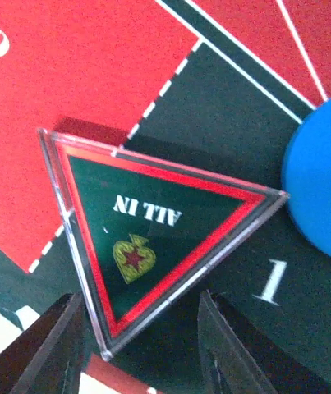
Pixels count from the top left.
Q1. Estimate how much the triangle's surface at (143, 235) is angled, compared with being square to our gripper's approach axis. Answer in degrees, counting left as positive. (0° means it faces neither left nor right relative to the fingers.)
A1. 9

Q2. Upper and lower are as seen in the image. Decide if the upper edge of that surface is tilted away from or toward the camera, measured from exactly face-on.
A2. toward

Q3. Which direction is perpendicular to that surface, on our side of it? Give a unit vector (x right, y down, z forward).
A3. [-0.07, 0.09, -0.99]

